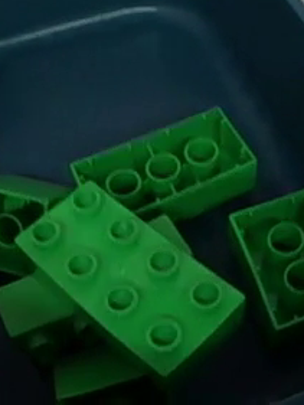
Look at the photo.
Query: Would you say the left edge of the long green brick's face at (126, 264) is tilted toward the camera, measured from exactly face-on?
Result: no
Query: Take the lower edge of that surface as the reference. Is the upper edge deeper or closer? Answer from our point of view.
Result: deeper
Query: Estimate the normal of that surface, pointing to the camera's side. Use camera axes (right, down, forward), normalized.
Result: (-0.10, -0.48, -0.87)
